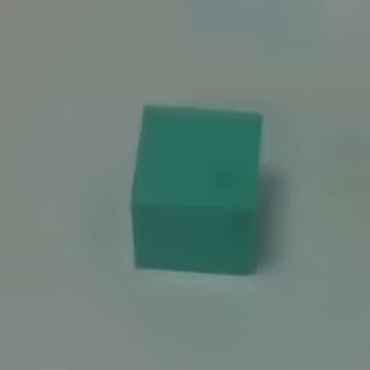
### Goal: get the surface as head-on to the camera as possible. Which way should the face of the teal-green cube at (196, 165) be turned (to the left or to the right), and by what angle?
Turn it to the left by 1 deg

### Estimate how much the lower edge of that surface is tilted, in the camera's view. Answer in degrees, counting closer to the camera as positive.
35

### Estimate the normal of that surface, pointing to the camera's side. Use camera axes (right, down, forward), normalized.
[0.00, -0.56, -0.83]

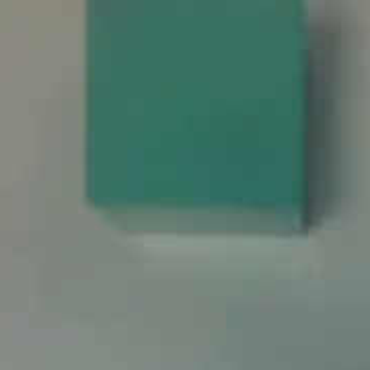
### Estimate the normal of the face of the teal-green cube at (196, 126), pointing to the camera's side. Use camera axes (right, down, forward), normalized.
[-0.09, -0.17, -0.98]

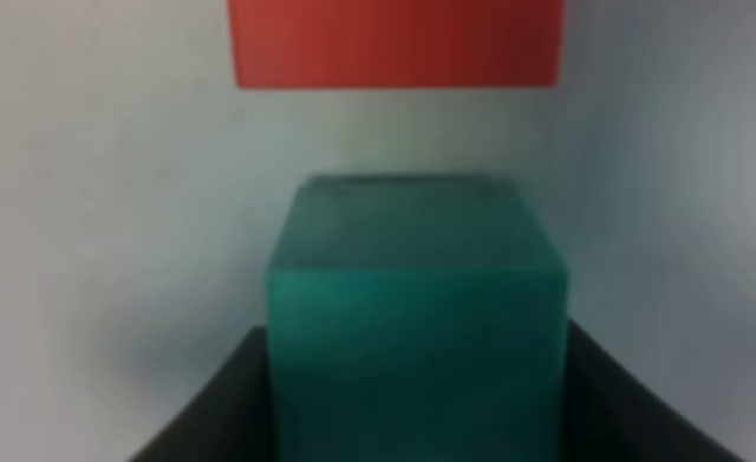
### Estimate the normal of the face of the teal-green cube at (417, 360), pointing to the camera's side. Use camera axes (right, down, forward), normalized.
[0.00, 0.33, -0.94]

